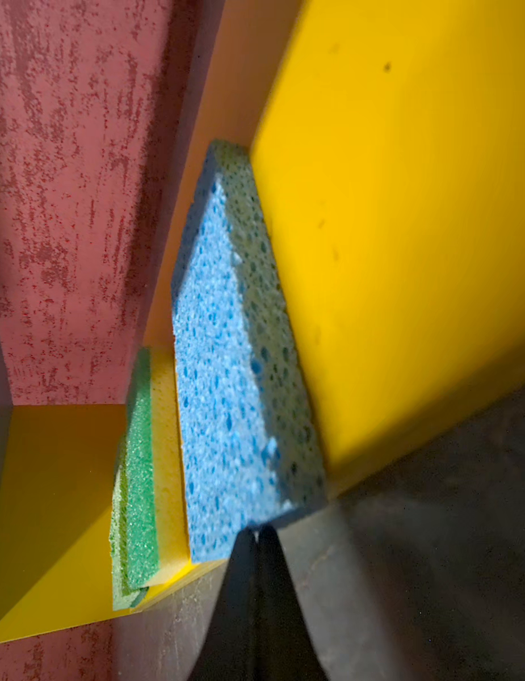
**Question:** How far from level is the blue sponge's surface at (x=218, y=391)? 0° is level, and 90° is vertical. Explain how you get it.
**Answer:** Normal (right, down, forward): x=-0.89, y=-0.05, z=-0.46
Up: x=-0.90, y=-0.03, z=-0.44
Result: 2 degrees

